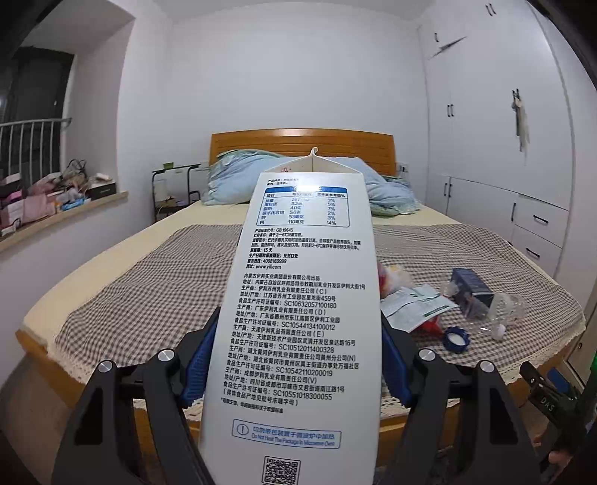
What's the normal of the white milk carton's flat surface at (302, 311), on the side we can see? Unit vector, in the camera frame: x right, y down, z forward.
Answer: x=-0.06, y=-0.60, z=-0.80
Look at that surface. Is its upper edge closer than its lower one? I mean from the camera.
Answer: Nope
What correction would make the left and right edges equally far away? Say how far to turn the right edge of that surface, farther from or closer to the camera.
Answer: Turn it farther from the camera by 3 degrees
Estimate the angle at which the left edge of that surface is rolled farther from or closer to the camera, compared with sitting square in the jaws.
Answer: Farther from the camera by 5 degrees
